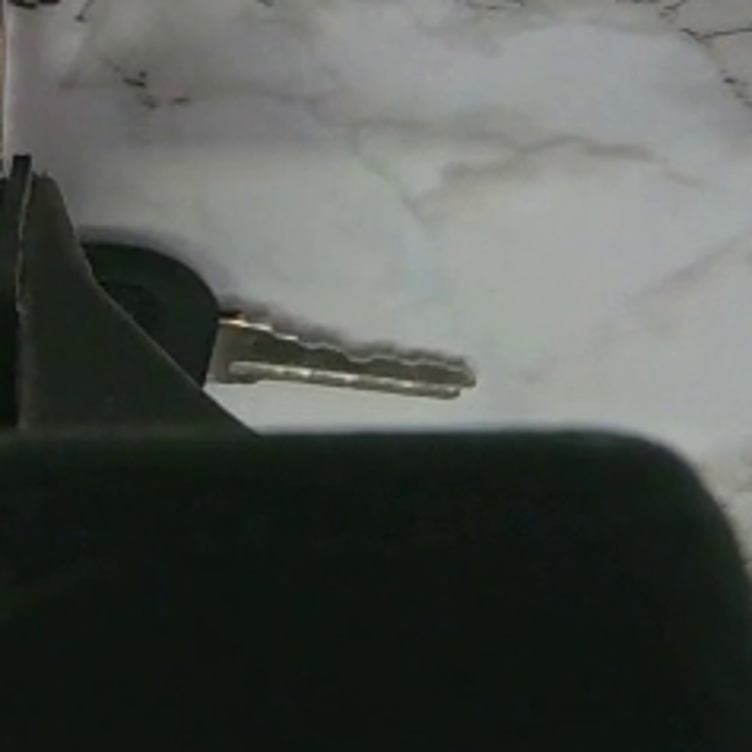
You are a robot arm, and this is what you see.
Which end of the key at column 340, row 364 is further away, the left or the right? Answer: right
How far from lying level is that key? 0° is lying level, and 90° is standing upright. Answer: 1°
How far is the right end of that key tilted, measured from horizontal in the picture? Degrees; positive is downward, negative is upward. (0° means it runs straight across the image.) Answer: 8
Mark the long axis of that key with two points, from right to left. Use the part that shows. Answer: column 474, row 382 and column 212, row 347
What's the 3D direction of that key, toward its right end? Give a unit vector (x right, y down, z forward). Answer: x=0.97, y=0.10, z=0.22
